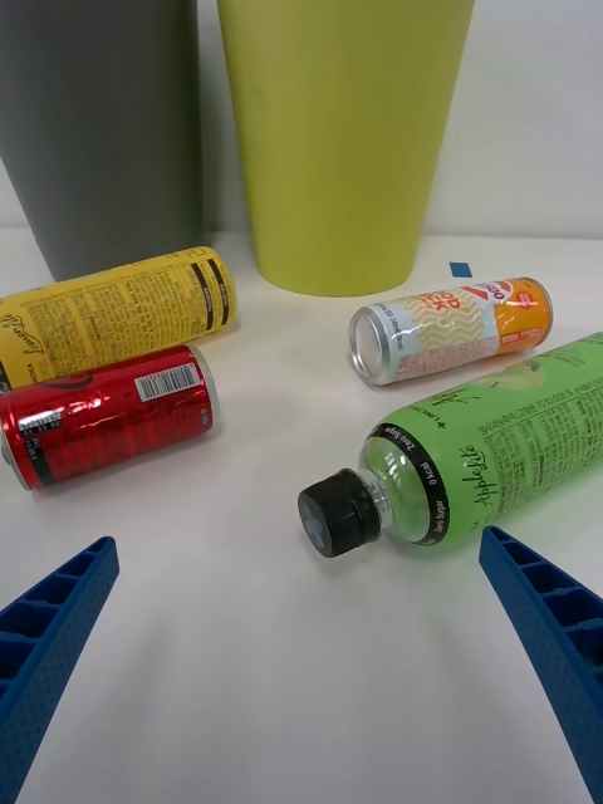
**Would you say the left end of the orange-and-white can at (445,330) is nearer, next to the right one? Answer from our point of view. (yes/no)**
yes

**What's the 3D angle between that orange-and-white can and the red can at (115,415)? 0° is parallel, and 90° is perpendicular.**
8 degrees

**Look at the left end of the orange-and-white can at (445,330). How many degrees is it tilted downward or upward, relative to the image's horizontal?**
15 degrees down

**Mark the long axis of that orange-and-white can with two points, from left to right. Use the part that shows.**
(351,356) and (551,302)

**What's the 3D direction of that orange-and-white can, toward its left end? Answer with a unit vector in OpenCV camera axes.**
[-0.93, 0.27, -0.26]

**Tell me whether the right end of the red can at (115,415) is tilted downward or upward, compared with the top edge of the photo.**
up

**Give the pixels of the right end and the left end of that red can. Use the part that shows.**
(214,383) and (2,452)

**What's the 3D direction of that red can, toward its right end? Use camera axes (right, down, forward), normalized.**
[0.87, -0.32, 0.39]

